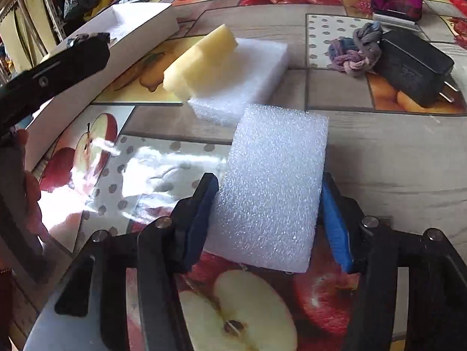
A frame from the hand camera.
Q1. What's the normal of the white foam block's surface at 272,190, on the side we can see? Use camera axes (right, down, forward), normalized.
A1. (-0.19, -0.33, -0.92)

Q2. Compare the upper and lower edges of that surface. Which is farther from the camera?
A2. upper

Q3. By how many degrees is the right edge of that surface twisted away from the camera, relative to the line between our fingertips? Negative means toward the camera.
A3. -4

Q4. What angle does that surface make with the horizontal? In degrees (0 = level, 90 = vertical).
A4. 8 deg

